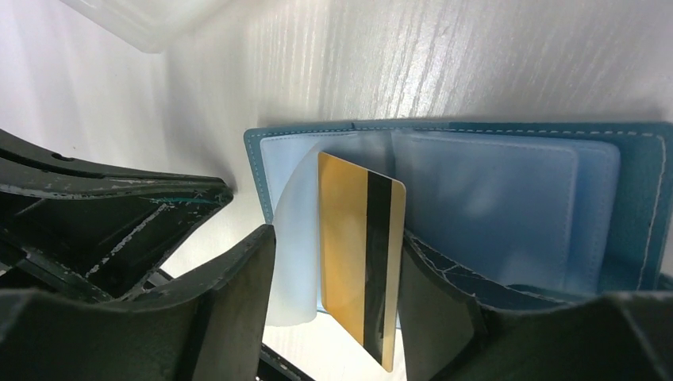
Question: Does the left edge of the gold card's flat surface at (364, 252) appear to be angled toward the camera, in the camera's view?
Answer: no

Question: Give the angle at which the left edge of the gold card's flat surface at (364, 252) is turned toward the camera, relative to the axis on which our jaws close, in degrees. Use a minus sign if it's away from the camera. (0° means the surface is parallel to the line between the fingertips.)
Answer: -49

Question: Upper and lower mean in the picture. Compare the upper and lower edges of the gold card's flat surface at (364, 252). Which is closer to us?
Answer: the upper edge

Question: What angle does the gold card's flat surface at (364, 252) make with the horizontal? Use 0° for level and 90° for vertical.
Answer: 18 deg

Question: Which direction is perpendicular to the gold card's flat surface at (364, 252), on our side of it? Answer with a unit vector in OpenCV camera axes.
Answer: x=-0.75, y=0.17, z=-0.63

